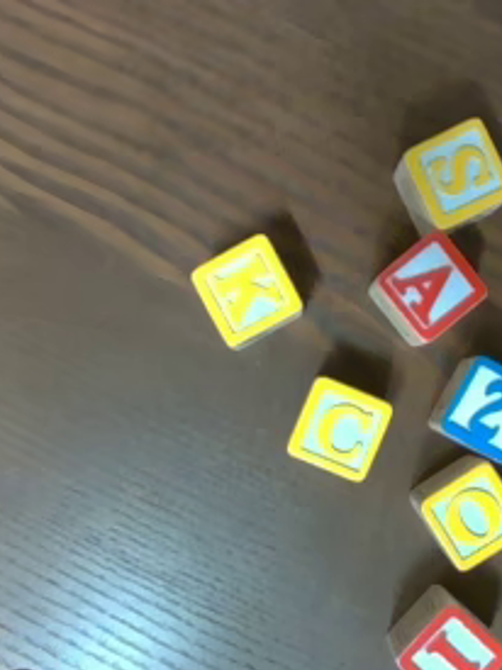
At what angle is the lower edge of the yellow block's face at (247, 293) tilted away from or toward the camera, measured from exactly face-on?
Toward by 7 degrees.

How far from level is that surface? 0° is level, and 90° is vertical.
0 degrees.

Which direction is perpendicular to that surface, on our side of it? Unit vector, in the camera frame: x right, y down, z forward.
[-0.05, -0.06, -1.00]

